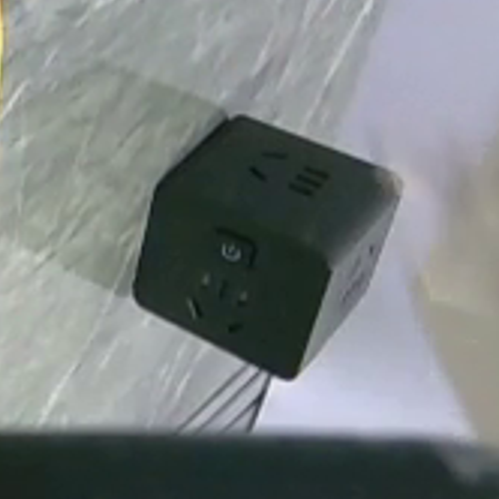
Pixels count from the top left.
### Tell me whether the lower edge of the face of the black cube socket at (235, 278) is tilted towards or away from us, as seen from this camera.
away from us

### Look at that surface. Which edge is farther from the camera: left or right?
the left edge

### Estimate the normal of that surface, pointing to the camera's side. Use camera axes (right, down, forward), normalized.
x=-0.43, y=0.48, z=-0.76

